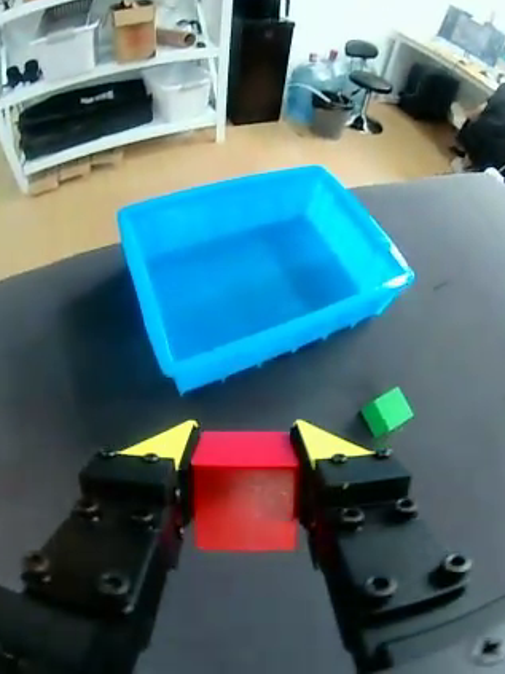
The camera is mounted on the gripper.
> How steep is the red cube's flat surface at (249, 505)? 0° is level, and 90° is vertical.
23 degrees
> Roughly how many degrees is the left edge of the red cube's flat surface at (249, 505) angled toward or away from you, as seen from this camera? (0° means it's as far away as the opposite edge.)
toward by 1 degree
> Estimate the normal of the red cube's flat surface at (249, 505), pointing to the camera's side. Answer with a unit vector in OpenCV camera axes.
x=0.03, y=-0.06, z=-1.00
